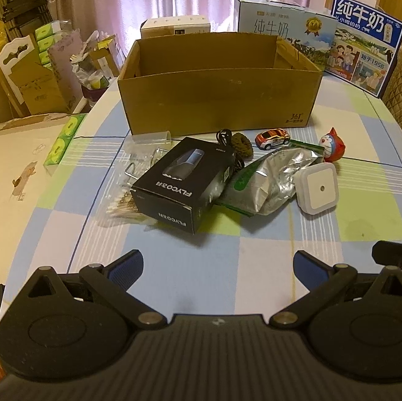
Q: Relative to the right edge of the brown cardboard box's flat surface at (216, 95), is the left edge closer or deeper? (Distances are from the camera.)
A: closer
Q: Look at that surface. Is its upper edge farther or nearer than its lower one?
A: nearer
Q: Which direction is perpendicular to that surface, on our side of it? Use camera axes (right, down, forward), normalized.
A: (0.14, 0.84, -0.53)
